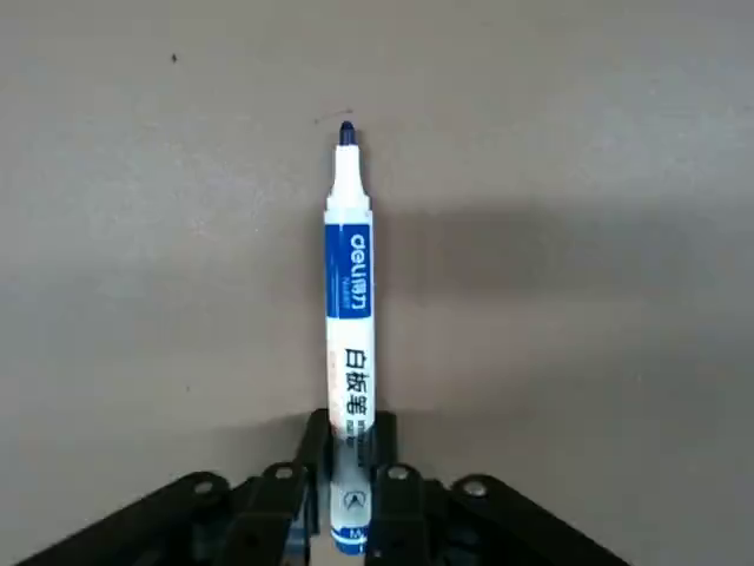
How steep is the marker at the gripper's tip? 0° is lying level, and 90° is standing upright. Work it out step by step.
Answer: Ends: lower (352, 553); upper (349, 122)
Axis, upper to lower (right, down, forward): [0.00, 1.00, 0.08]
Up: [-0.01, 0.11, -0.99]
Result: 2°
